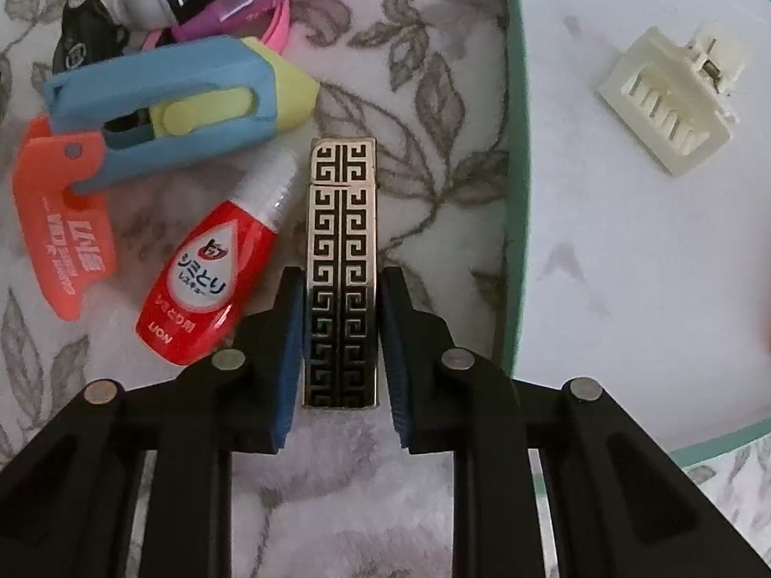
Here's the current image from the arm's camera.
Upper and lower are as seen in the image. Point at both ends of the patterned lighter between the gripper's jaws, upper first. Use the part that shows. <342, 137> and <341, 408>
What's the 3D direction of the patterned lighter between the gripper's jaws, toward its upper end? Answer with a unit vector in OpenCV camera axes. x=-0.02, y=-1.00, z=0.09
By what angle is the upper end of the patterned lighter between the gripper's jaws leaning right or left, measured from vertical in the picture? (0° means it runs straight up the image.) 0°
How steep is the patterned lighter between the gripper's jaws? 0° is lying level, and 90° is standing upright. 6°
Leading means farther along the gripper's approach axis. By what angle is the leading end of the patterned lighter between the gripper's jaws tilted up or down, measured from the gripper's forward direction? 54° up
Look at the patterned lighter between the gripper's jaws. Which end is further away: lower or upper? The upper end
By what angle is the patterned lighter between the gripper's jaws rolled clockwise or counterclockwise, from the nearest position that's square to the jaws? 0°
